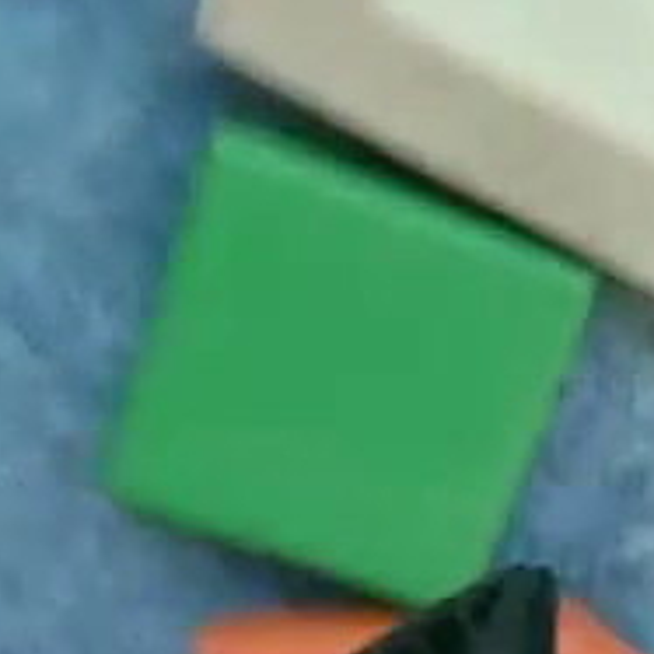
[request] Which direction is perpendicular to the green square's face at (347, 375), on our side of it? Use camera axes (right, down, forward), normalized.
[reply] x=-0.25, y=0.21, z=-0.94
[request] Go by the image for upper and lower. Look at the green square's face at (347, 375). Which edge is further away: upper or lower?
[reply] the lower edge
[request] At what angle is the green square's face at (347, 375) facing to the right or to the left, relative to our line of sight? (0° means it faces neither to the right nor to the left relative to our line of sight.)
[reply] to the left by 14°
